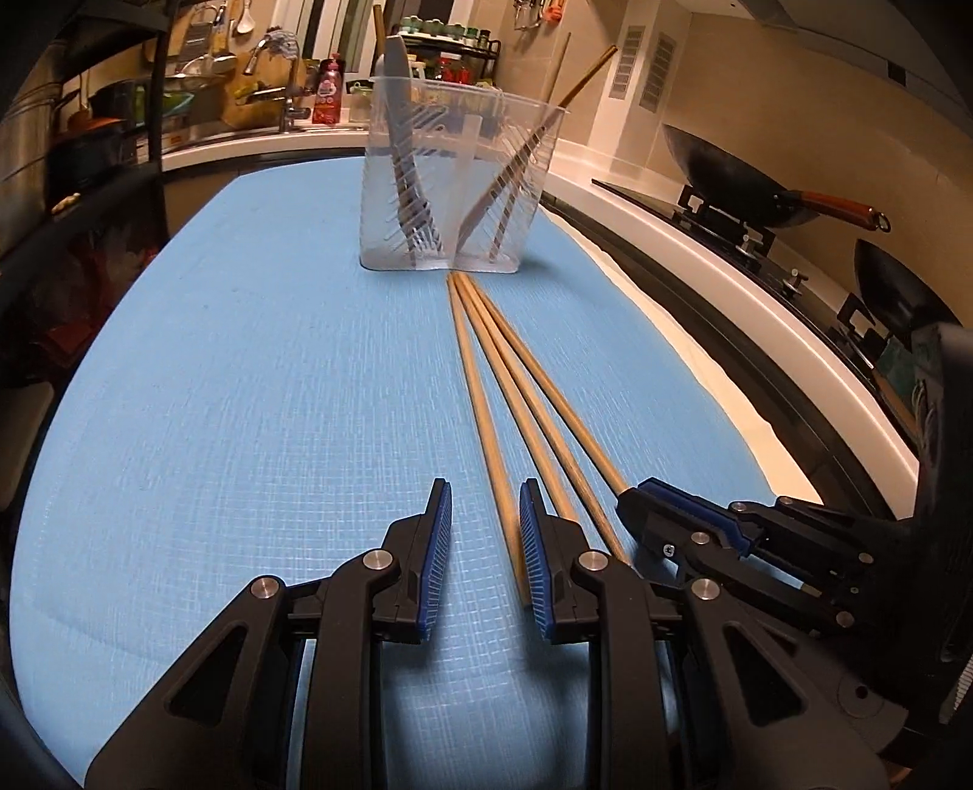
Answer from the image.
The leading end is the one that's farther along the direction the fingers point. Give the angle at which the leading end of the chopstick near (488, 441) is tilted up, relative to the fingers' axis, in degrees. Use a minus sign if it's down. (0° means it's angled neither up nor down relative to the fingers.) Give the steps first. Ends: upper (448, 276); lower (530, 604)
Axis, lower to upper (right, down, forward): (-0.19, -0.70, 0.69)
Fingers: (-0.01, -0.26, 0.96)
Result: 30
